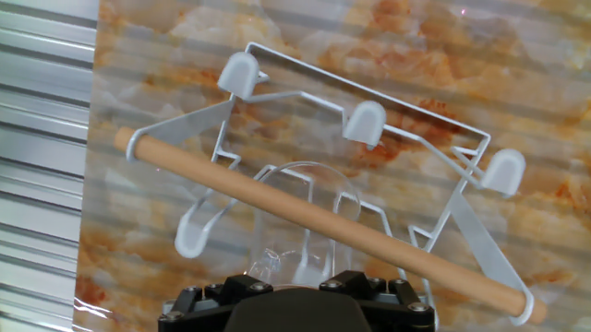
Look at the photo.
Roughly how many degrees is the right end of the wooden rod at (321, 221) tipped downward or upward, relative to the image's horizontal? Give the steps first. Ends: right (524, 306); left (136, 144)
Result: 23° downward
